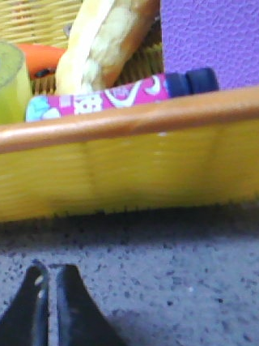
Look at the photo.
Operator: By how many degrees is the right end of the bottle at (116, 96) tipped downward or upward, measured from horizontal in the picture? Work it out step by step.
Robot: Ends: right (218, 77); left (25, 113)
Result: 11° up
